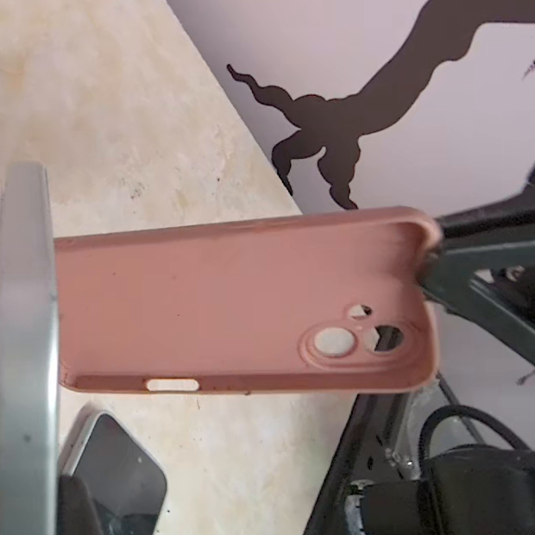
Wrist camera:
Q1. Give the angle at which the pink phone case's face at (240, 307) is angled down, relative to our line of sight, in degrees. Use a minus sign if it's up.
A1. 41

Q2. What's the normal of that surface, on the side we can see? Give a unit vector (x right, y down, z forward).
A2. x=0.13, y=0.61, z=-0.79

